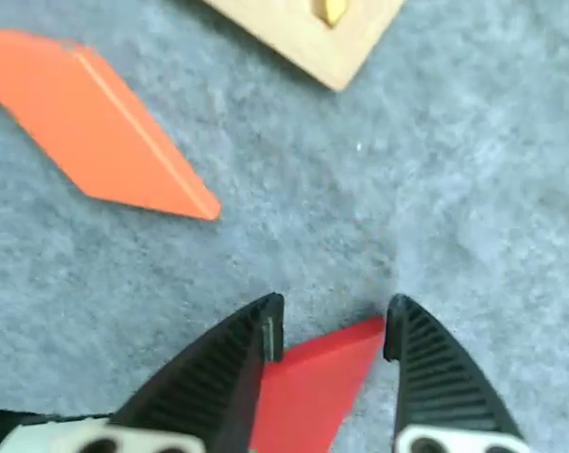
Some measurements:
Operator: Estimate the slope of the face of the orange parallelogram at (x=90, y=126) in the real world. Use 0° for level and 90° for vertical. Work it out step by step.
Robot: Normal (right, down, forward): x=-0.13, y=0.45, z=-0.88
Up: x=-0.11, y=0.45, z=-0.89
Result: 1°
